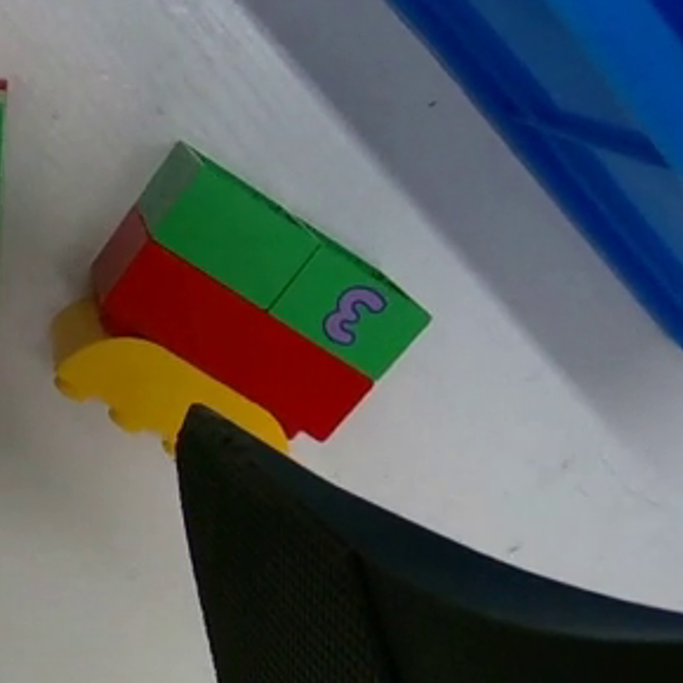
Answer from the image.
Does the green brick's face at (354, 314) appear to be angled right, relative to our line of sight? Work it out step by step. Normal (right, down, forward): (0.30, 0.34, -0.89)
Result: Yes
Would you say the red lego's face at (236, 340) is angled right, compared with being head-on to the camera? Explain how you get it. Normal (right, down, forward): (0.28, 0.38, -0.88)
Result: Yes
